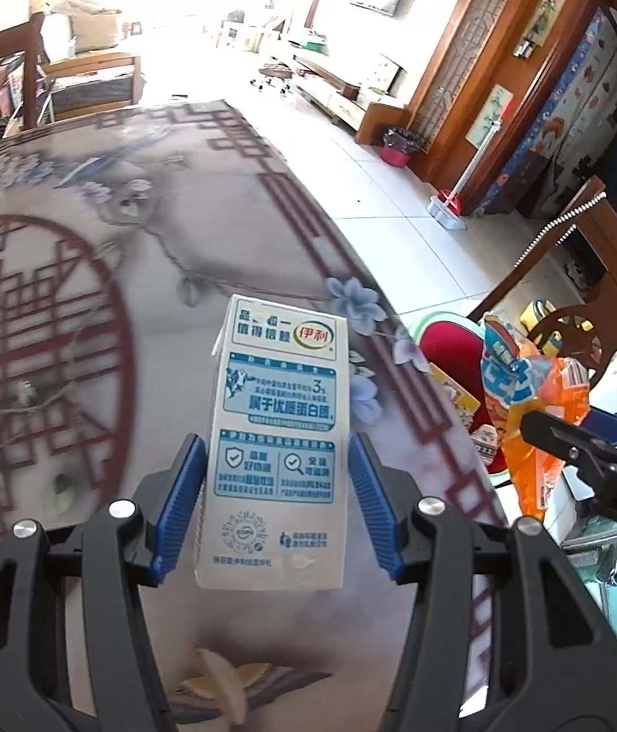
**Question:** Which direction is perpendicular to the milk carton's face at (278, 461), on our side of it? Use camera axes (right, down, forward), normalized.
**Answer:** x=0.34, y=-0.35, z=-0.88

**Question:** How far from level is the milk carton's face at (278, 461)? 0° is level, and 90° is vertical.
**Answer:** 7°

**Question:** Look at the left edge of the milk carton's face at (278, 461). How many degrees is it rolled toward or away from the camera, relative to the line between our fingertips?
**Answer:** 14° toward

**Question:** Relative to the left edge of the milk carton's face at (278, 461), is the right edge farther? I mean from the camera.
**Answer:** Yes

